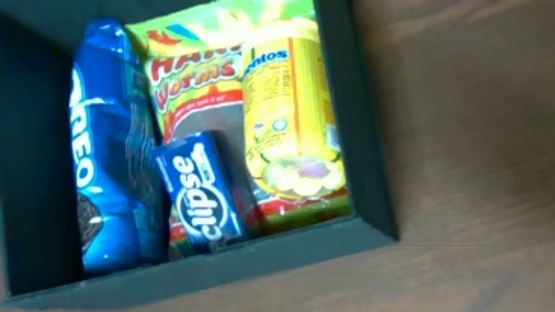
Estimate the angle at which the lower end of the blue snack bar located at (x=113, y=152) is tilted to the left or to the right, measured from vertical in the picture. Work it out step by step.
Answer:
Ends: lower (x=122, y=273); upper (x=103, y=18)
Result: To the right by 4°
